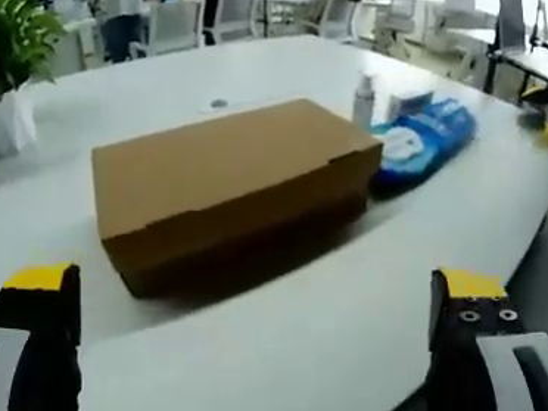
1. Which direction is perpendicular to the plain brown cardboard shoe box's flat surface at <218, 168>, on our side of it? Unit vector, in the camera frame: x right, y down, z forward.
[0.01, -0.74, -0.67]
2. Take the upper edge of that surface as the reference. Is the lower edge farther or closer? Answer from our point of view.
closer
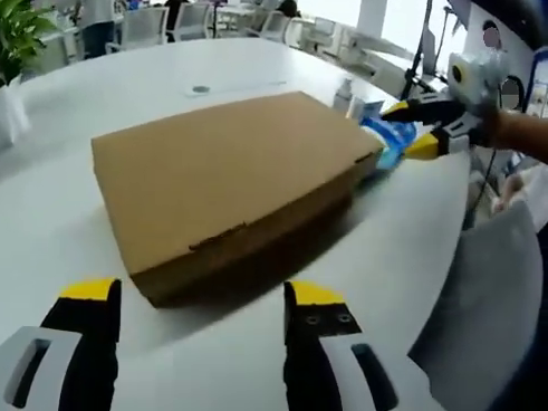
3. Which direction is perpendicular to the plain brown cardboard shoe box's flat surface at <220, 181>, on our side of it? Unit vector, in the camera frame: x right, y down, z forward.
[0.21, -0.64, -0.74]
